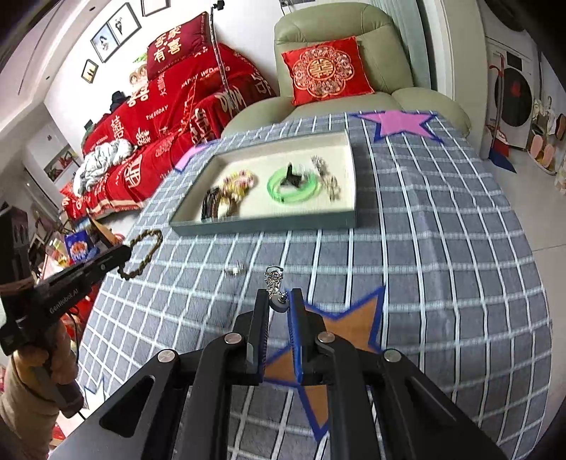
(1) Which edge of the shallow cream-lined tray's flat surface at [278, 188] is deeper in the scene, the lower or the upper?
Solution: Upper.
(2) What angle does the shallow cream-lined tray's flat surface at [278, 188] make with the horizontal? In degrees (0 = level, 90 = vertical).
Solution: 1°.
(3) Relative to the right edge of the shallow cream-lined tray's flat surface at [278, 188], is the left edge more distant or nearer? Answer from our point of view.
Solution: More distant.
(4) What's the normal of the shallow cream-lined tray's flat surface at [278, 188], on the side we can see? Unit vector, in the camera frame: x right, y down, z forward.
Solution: [-0.27, -0.64, -0.72]
